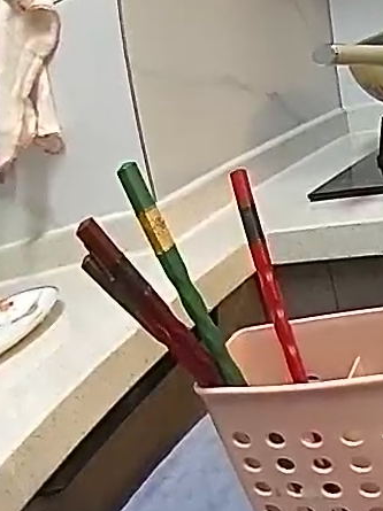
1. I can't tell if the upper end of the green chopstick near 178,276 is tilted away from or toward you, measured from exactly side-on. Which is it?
toward me
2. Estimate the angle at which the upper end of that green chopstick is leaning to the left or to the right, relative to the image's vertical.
to the left by 27 degrees
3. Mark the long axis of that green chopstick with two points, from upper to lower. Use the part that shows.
125,162 and 238,388
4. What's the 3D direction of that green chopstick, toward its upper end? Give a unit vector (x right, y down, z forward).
(-0.47, -0.86, -0.21)
